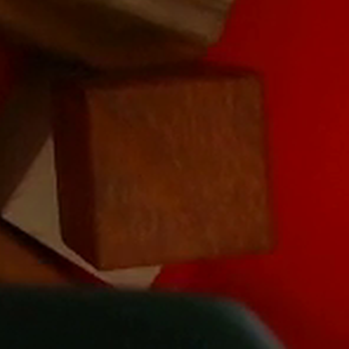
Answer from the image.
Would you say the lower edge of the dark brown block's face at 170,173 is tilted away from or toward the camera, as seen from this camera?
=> Away.
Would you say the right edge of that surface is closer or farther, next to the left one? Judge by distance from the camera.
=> Farther.
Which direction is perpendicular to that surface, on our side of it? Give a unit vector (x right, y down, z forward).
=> (0.44, 0.16, -0.88)
